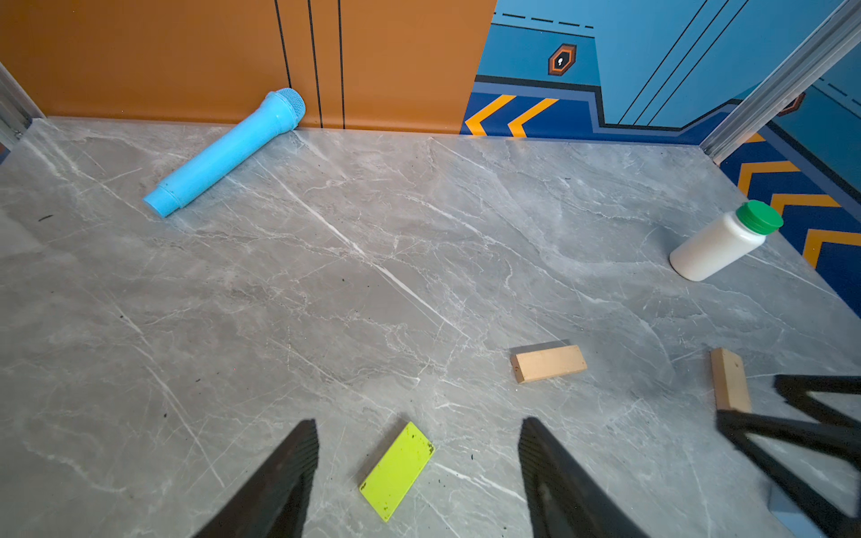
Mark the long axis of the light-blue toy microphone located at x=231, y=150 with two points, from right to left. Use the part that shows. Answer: x=300, y=97 and x=153, y=210
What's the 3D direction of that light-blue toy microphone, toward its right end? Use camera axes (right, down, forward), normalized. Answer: x=0.45, y=-0.74, z=0.50
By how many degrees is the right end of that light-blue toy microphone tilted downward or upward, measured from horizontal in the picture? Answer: Up by 38°.
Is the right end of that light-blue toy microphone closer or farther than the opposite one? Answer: Farther.
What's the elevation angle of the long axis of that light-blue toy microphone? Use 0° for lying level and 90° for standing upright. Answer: 4°.
